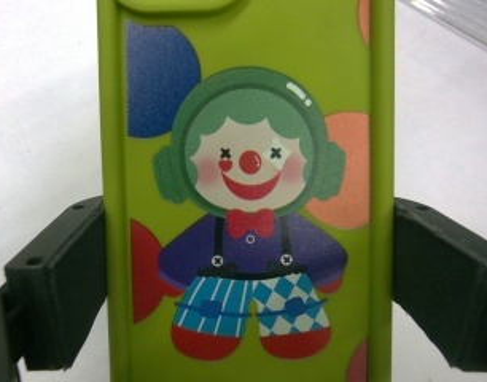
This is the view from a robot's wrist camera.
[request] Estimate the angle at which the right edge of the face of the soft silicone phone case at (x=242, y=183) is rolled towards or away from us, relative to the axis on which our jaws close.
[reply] 0°
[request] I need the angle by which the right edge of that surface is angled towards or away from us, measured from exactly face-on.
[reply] 4° away
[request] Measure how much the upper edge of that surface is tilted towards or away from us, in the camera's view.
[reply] 3° towards
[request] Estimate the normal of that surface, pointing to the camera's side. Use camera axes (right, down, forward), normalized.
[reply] x=0.08, y=0.07, z=-0.99
